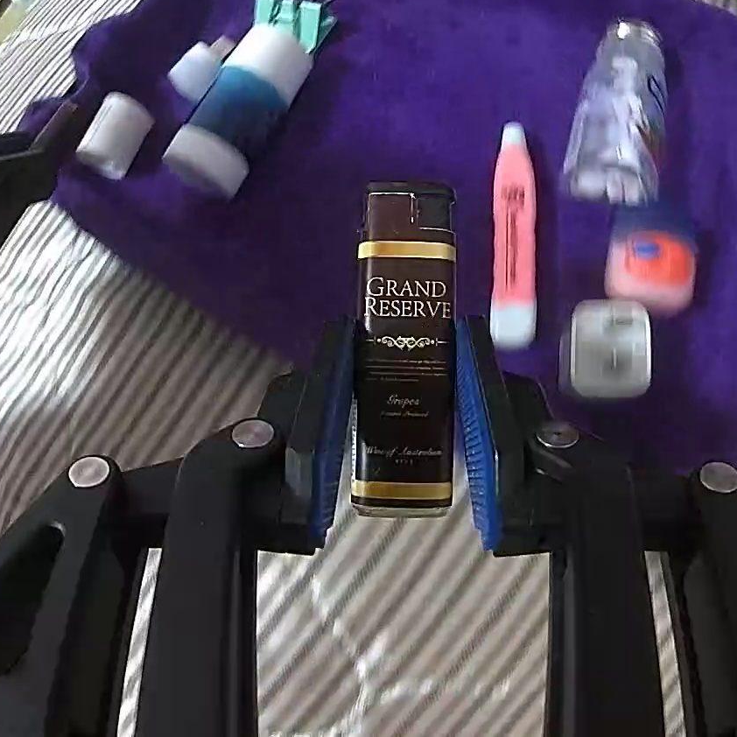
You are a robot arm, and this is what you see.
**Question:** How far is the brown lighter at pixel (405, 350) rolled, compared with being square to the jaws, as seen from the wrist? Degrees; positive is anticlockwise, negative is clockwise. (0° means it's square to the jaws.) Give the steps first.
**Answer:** Ends: upper (406, 182); lower (404, 517)
Axis, lower to upper (right, down, forward): x=0.02, y=-1.00, z=0.03
Fingers: x=0.06, y=-0.55, z=0.83
Result: 0

